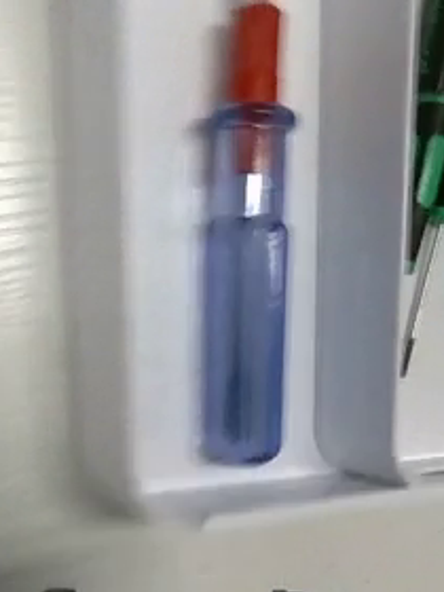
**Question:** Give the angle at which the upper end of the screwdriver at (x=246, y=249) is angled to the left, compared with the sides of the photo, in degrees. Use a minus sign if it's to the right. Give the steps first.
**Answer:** Ends: upper (x=252, y=1); lower (x=241, y=464)
Result: -1

